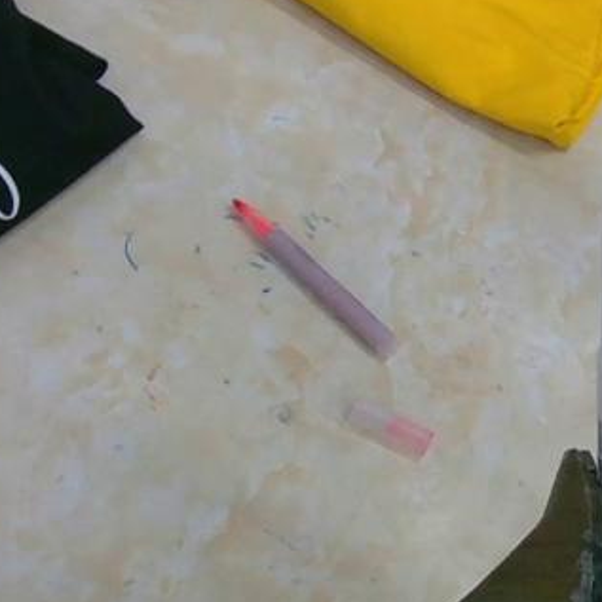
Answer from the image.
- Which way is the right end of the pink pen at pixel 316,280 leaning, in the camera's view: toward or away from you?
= toward
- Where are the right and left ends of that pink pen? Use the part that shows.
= 393,352 and 233,201
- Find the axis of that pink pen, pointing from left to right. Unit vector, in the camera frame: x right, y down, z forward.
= [0.67, 0.67, -0.32]
